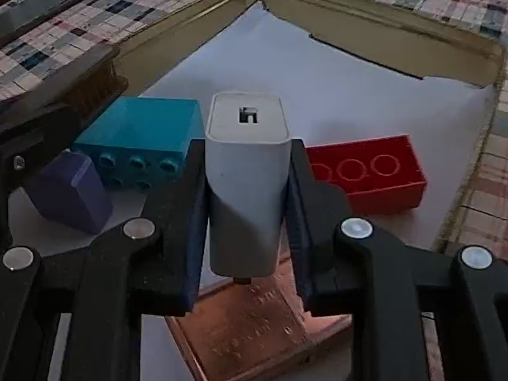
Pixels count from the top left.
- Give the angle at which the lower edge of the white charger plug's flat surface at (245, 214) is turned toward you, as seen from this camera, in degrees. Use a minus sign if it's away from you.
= -37
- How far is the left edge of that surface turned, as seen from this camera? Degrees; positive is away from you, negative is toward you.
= 1
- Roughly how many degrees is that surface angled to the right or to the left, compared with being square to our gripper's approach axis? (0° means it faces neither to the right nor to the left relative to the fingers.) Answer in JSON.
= {"direction": "left", "degrees": 2}
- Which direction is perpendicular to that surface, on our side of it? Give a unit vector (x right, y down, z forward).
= x=0.00, y=0.55, z=-0.84
